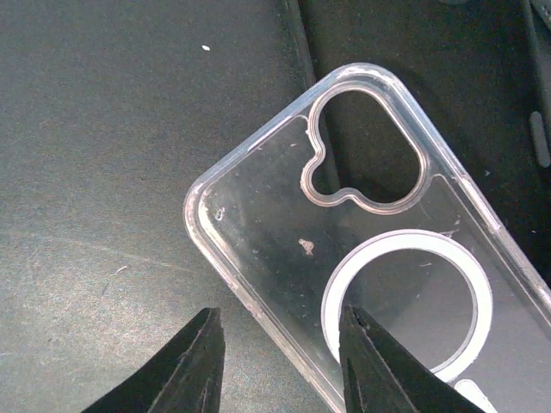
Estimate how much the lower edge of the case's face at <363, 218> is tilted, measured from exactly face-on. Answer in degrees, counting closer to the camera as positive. -6
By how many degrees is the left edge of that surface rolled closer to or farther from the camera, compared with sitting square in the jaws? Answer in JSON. {"direction": "farther", "degrees": 2}
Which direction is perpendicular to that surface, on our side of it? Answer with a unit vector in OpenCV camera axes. x=-0.04, y=0.06, z=-1.00
